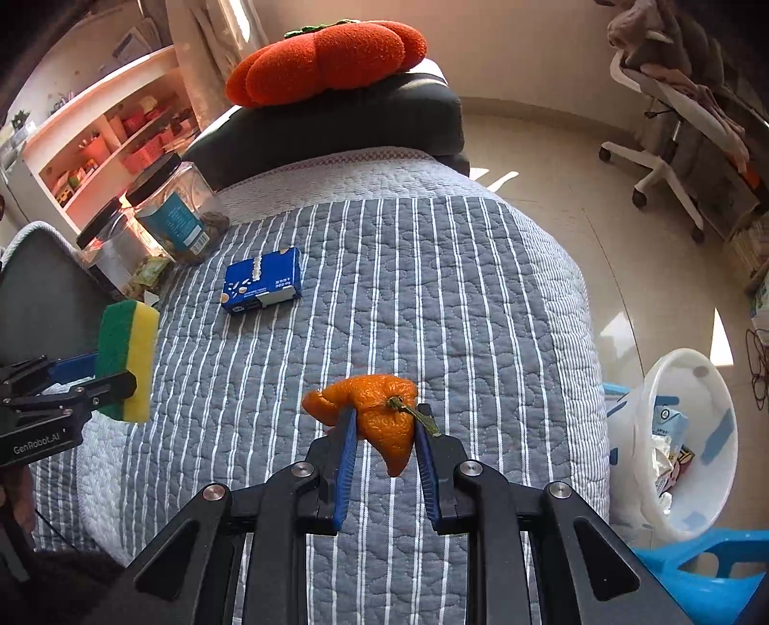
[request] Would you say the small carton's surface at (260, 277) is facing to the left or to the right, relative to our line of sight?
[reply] Left.
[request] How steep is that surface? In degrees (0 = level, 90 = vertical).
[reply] 1°.
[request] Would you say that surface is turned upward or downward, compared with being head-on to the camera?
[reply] Up.
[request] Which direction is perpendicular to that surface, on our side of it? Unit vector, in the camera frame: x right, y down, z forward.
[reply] x=-0.11, y=-0.51, z=-0.85
